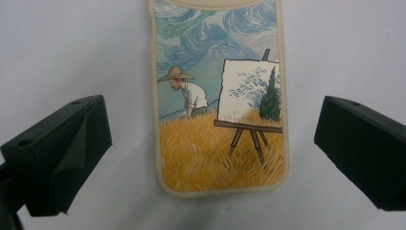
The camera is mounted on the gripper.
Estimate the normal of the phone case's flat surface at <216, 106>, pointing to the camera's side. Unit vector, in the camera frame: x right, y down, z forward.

[0.07, -0.02, -1.00]

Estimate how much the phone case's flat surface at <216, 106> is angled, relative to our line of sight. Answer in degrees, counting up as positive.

3

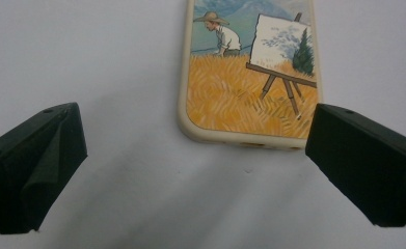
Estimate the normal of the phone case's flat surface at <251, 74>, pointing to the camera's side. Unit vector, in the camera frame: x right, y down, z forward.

[0.16, -0.28, -0.95]

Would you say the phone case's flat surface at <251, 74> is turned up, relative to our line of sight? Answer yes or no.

Yes

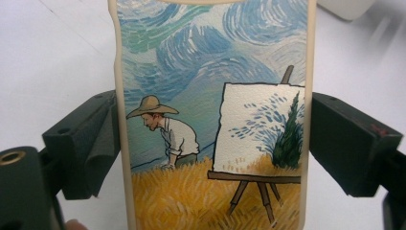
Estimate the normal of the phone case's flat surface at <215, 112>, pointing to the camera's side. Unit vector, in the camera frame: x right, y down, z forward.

[0.02, 0.09, -1.00]

